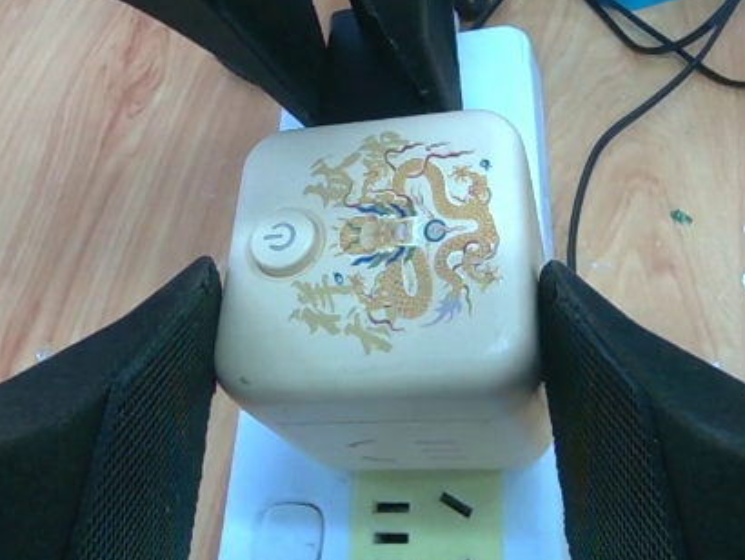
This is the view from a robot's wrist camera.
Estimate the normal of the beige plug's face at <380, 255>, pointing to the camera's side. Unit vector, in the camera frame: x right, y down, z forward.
(-0.23, -0.38, -0.90)
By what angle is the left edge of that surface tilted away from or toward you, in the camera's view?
14° away
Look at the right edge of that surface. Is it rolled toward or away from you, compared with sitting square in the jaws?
toward
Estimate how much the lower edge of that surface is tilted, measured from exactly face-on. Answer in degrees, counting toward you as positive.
25
